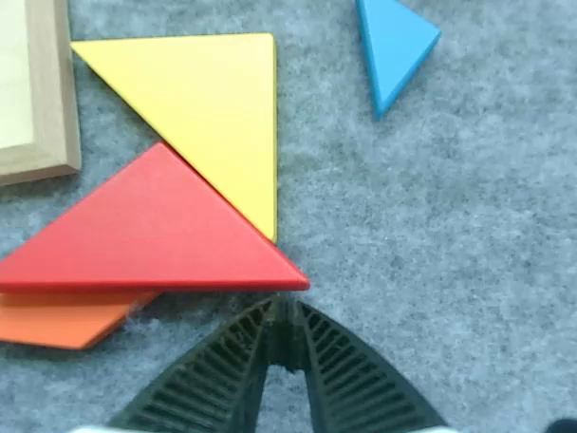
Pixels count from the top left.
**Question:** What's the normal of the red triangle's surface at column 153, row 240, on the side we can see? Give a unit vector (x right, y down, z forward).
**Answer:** (-0.09, -0.35, -0.93)

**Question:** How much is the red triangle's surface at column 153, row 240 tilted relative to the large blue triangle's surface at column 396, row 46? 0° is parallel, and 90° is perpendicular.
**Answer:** 12 deg

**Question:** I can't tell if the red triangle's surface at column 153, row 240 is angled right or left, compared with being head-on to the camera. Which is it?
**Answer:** left

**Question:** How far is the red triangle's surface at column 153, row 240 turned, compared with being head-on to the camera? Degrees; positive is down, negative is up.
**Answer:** -19

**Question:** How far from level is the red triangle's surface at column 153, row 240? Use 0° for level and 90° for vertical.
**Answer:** 11 deg

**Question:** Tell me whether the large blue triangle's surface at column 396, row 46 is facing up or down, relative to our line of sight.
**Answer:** up

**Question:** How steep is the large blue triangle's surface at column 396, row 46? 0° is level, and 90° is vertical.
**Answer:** 1 deg

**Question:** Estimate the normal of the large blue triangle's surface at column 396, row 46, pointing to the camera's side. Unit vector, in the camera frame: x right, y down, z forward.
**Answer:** (-0.10, -0.16, -0.98)

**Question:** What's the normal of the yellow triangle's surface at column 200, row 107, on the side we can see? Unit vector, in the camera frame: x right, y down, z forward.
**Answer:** (-0.11, -0.17, -0.98)

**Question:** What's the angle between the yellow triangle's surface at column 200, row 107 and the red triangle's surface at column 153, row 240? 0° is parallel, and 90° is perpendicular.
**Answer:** 11 deg

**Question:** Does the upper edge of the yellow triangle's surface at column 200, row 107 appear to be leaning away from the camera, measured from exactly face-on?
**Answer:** yes

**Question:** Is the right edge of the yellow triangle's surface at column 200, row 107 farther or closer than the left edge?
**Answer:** closer

